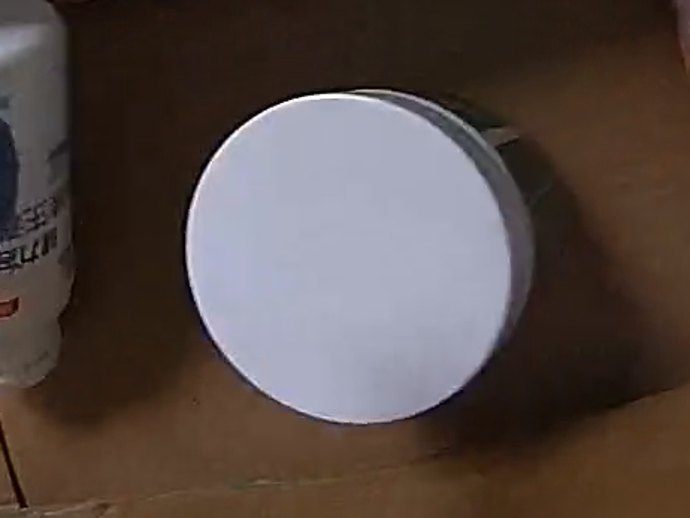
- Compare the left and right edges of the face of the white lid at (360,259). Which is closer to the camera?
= The right edge
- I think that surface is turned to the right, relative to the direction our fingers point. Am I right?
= No
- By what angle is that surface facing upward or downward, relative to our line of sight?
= 11 degrees downward
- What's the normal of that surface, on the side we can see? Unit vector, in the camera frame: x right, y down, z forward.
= (-0.32, 0.18, -0.93)
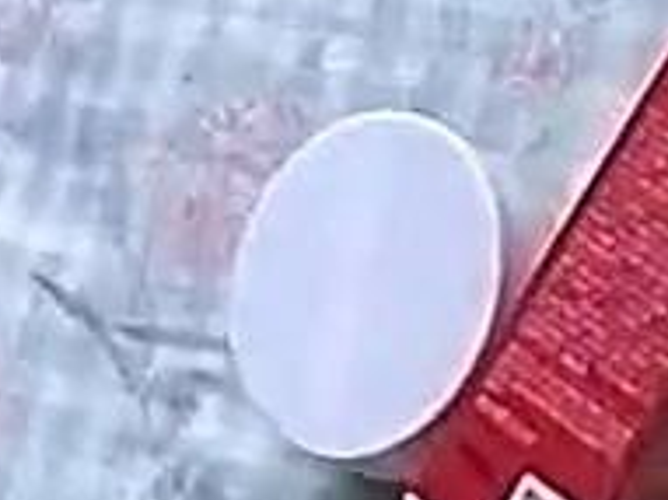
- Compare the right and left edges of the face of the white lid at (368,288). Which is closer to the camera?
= The right edge
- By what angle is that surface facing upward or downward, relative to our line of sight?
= 19 degrees upward
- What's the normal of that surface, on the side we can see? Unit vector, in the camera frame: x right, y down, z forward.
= (-0.60, -0.28, -0.75)
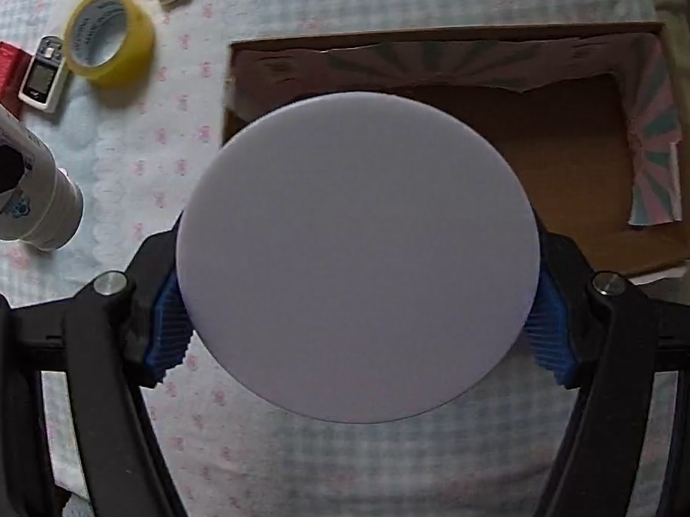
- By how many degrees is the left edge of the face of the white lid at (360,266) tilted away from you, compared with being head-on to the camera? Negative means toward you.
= 2
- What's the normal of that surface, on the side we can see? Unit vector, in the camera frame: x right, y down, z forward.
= (-0.06, 0.28, -0.96)
